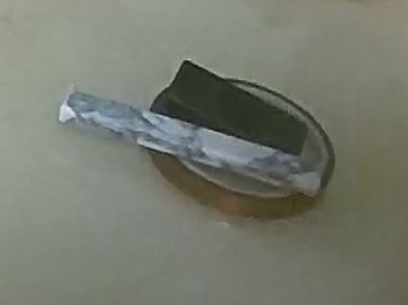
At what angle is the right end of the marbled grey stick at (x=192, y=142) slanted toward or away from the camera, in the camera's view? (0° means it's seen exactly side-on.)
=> Away by 1°
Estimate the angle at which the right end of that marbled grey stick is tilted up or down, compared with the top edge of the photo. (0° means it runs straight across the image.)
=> Down by 17°
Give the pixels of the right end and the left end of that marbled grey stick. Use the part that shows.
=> (x=321, y=183) and (x=62, y=102)
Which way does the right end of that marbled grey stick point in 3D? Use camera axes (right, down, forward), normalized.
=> x=0.95, y=0.30, z=0.03
